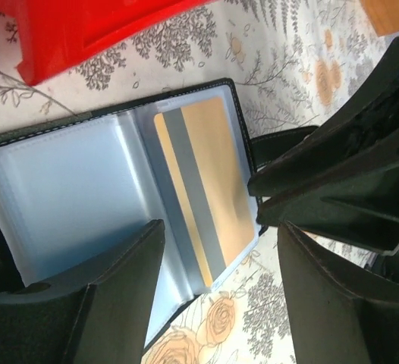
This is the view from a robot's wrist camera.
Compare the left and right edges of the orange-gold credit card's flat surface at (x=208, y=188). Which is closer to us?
The left edge.
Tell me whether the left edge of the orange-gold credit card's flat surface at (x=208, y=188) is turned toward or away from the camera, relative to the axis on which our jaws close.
Toward the camera.
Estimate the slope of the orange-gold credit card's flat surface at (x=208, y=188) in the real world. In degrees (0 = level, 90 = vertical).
3°.
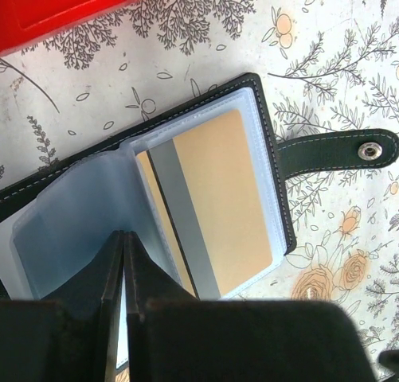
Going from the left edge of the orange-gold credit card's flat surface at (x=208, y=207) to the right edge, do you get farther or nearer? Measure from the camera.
Farther.
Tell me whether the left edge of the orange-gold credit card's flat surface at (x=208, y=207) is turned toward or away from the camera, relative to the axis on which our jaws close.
Toward the camera.
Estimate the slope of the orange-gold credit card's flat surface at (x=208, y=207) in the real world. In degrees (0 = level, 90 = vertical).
4°.
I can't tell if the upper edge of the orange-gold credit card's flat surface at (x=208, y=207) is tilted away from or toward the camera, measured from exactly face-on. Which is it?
Toward the camera.
